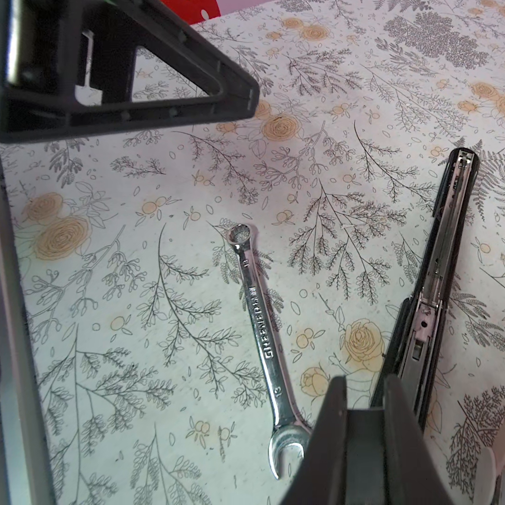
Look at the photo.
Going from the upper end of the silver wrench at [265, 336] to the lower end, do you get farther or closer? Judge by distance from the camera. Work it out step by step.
Ends: lower [298, 467]; upper [238, 224]
Axis, upper to lower (right, down, forward): [0.23, 0.83, -0.51]
Result: Closer.

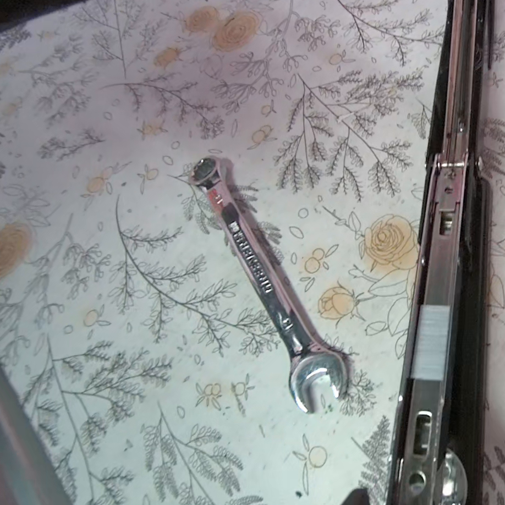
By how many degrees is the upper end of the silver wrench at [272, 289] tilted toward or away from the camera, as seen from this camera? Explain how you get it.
Ends: upper [198, 160]; lower [335, 400]
Axis, lower to upper (right, down, forward): [-0.33, -0.65, 0.68]
Result: 42 deg away from the camera.

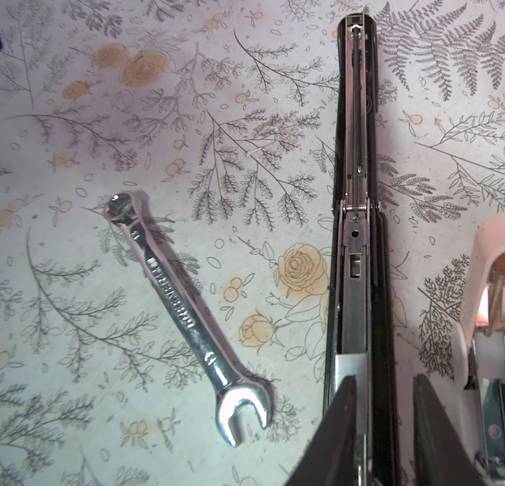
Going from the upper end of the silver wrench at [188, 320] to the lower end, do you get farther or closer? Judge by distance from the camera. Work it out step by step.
Ends: lower [258, 434]; upper [113, 195]
Axis, upper to lower (right, down, forward): [0.50, 0.69, -0.53]
Result: Closer.

